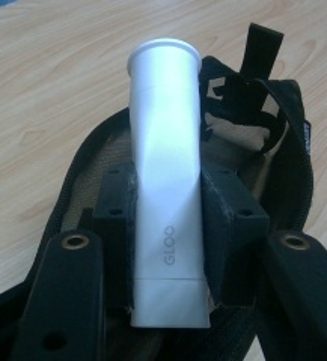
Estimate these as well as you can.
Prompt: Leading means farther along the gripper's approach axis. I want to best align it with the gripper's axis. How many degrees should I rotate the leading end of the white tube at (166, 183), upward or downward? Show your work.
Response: Ends: upper (164, 39); lower (168, 328)
Axis, lower to upper (right, down, forward): x=-0.01, y=-0.94, z=0.35
Fingers: x=-0.08, y=-0.30, z=0.95
Result: turn it 52 degrees down

